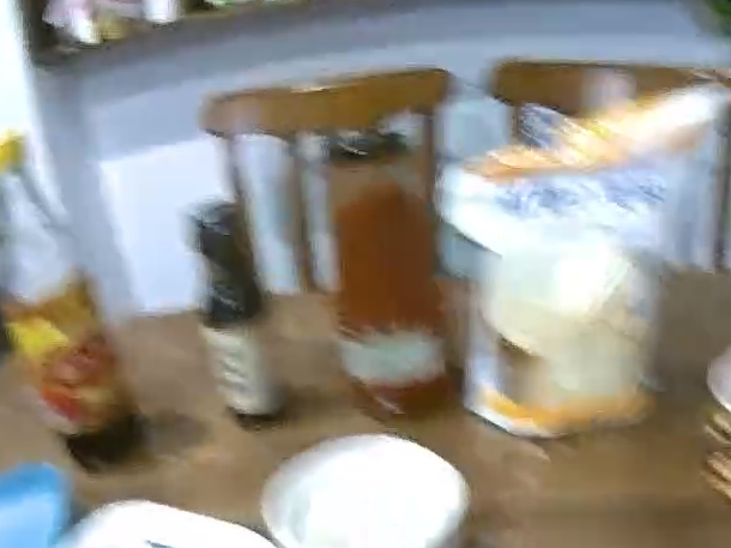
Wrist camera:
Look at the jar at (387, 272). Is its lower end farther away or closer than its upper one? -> farther away
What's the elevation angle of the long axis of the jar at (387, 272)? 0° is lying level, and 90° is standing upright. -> 80 degrees
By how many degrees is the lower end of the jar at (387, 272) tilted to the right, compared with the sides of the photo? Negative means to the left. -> 6
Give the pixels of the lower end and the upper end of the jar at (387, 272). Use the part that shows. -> (403, 416) and (373, 129)
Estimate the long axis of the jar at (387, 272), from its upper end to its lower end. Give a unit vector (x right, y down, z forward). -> [0.12, 0.97, 0.19]
